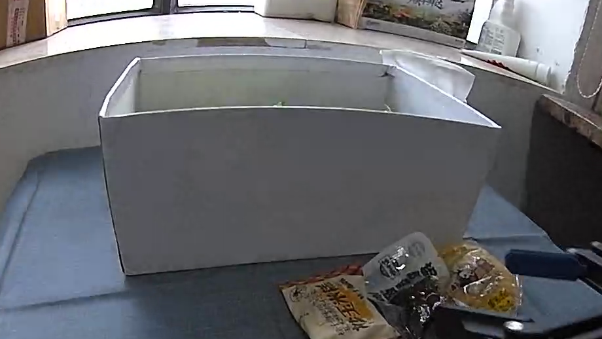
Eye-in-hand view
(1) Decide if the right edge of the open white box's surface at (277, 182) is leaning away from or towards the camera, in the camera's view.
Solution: Away.
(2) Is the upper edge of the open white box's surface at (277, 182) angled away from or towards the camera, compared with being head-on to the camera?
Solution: Towards.
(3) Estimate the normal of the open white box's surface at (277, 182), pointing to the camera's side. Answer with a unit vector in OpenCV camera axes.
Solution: x=0.25, y=0.44, z=-0.86
